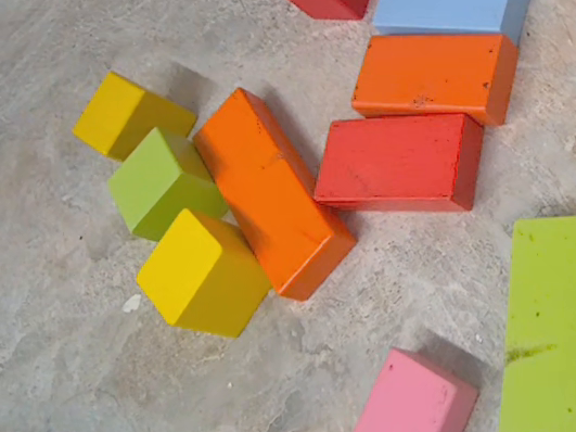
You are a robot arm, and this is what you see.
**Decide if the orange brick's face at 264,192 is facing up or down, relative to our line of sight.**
Up.

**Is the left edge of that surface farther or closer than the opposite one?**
Farther.

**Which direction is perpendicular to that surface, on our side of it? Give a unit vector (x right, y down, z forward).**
(-0.68, -0.24, -0.69)

